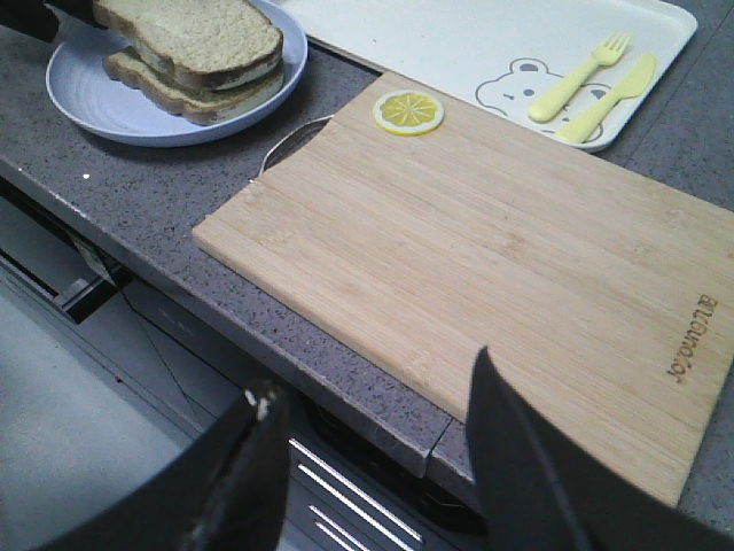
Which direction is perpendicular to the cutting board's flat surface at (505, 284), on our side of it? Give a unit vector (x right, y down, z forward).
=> x=-0.01, y=-0.59, z=-0.81
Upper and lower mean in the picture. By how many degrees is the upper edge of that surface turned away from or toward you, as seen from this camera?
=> Away by 36 degrees.
